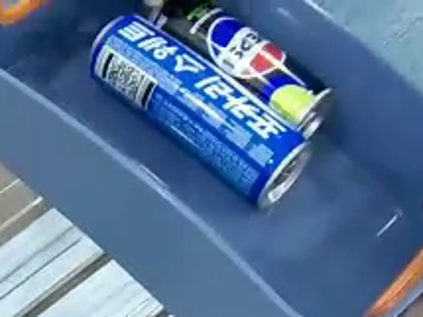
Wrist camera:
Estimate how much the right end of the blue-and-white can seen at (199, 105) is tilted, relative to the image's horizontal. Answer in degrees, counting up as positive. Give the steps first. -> Ends: right (291, 185); left (101, 32)
Result: -39
